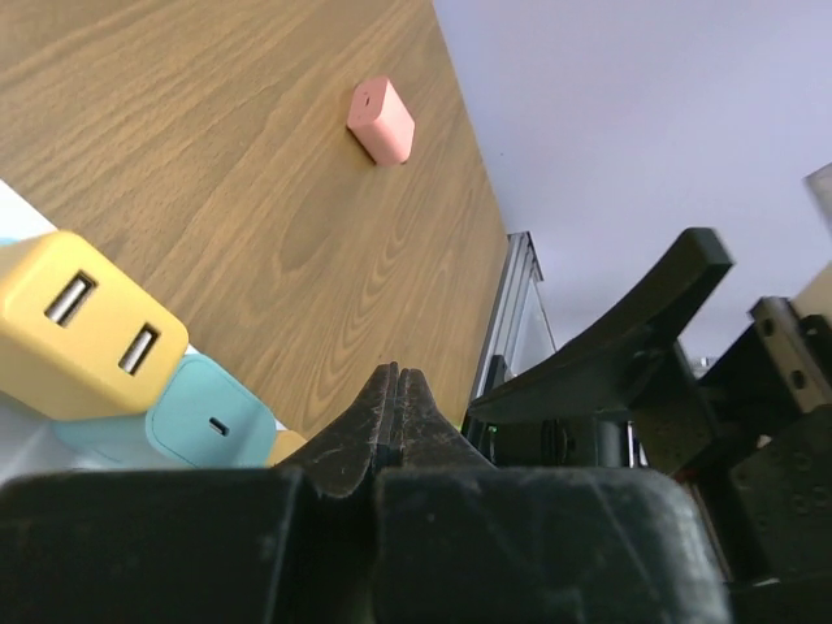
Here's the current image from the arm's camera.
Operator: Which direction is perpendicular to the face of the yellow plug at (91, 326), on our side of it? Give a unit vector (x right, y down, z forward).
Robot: x=0.87, y=-0.10, z=-0.48
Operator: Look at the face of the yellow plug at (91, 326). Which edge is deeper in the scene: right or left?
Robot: The right edge
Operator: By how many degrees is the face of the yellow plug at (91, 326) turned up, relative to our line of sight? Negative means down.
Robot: 5
